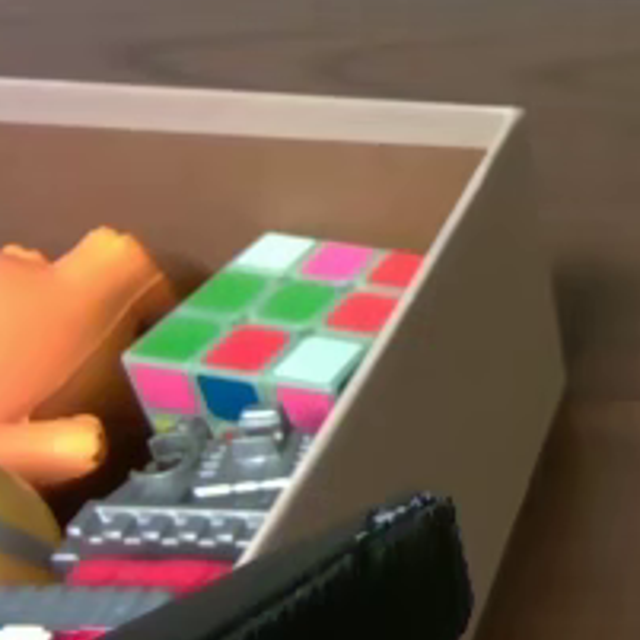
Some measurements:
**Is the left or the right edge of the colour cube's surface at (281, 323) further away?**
Left.

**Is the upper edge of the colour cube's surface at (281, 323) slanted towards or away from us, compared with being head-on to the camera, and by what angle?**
Away by 54 degrees.

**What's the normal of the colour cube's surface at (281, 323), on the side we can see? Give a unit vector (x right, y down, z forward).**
(-0.24, -0.78, -0.58)

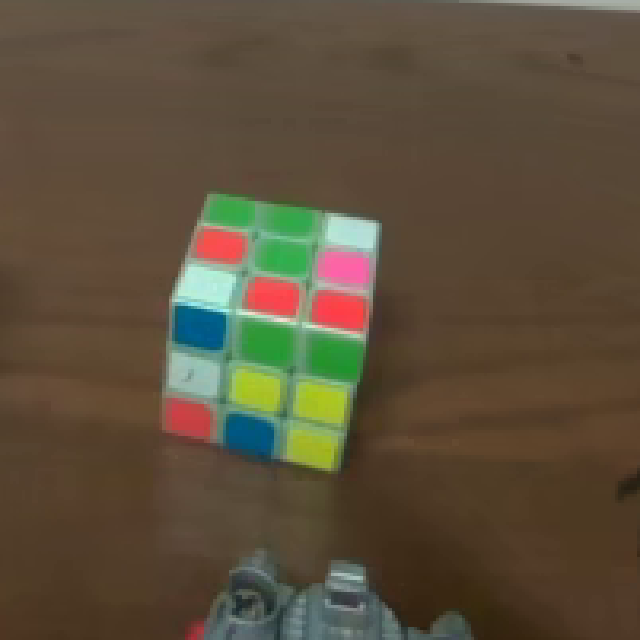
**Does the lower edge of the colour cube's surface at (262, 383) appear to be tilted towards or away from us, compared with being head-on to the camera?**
Away.

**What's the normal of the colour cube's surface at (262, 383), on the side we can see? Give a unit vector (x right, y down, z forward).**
(-0.19, 0.65, -0.73)

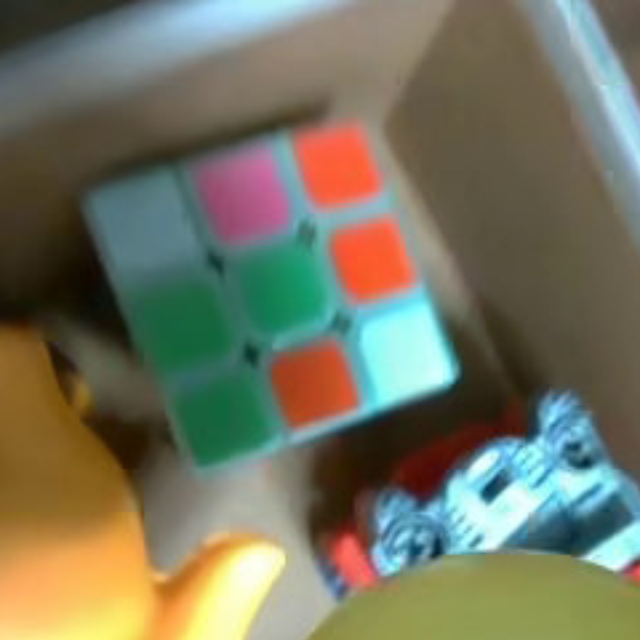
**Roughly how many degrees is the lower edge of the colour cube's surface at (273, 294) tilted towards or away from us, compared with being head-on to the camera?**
Towards by 12 degrees.

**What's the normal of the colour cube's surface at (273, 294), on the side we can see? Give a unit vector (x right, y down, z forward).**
(0.11, -0.18, -0.98)

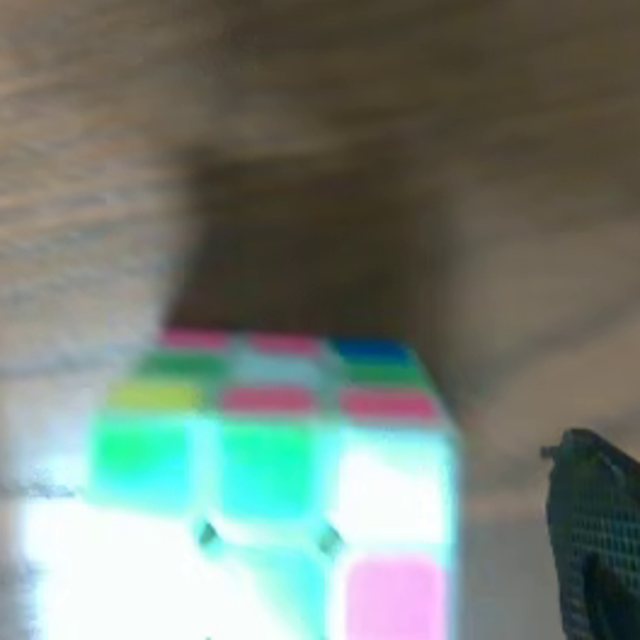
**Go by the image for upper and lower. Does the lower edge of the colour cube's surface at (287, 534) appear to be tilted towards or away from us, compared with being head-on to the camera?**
Away.

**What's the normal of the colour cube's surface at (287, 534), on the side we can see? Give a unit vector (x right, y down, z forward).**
(0.00, 0.15, -0.99)

